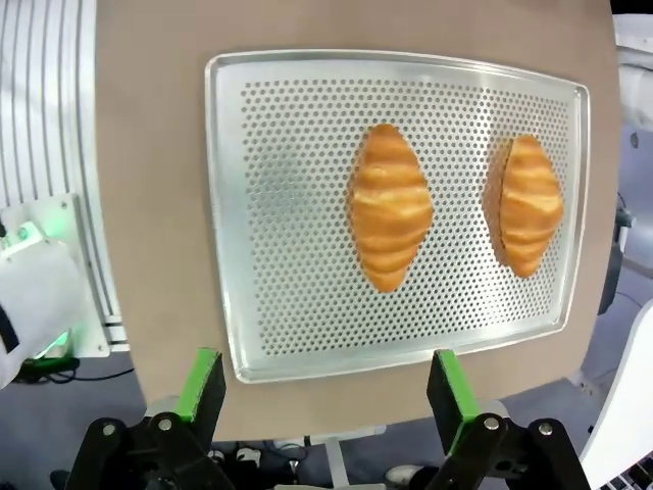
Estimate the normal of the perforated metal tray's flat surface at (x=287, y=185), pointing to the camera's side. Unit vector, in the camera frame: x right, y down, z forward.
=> [0.14, 0.26, -0.95]
